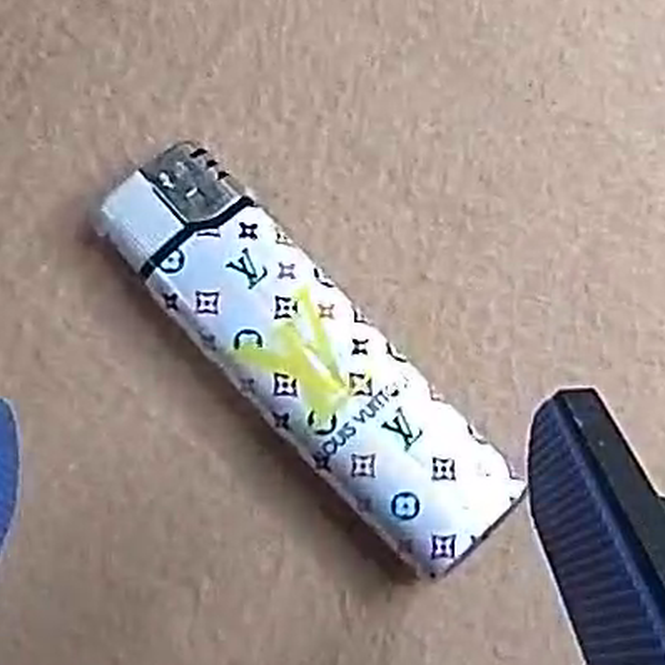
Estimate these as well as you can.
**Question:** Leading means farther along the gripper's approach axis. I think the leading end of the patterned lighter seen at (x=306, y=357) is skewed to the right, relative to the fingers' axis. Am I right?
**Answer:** no

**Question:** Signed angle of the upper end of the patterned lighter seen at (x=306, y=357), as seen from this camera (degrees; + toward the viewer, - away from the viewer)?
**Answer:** -7

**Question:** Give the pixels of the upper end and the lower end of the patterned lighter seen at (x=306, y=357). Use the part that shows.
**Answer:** (x=134, y=170) and (x=481, y=540)

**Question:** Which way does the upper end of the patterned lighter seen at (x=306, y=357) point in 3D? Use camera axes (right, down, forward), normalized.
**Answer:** x=-0.68, y=-0.72, z=0.12

